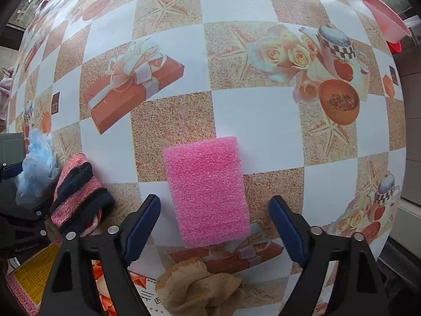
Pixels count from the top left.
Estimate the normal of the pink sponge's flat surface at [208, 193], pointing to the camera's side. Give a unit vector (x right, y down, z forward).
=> [0.01, 0.07, -1.00]
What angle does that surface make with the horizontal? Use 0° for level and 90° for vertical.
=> 6°
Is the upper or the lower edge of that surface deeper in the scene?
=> lower
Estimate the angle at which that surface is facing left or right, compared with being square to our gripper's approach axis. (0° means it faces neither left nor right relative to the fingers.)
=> right by 2°
